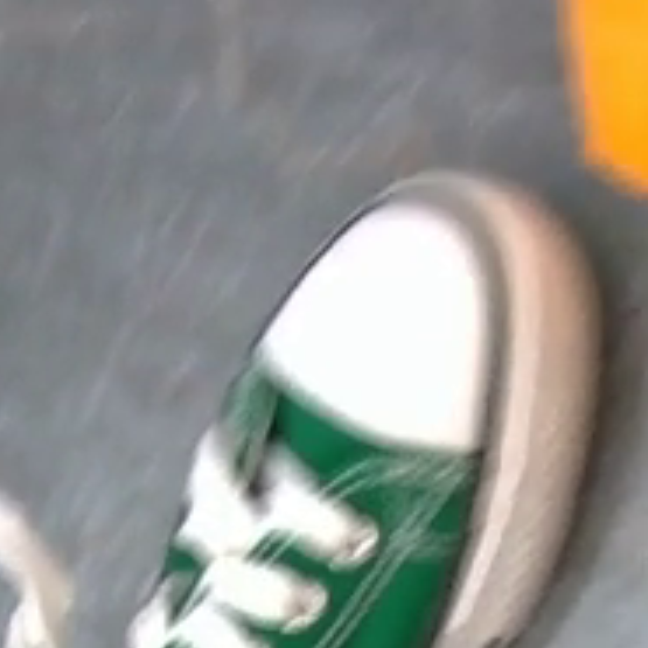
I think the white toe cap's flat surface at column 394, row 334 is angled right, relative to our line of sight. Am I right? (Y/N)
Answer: N
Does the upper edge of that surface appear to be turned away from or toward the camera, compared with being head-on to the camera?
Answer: Away.
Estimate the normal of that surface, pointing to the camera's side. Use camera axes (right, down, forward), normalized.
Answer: (-0.62, -0.42, -0.66)
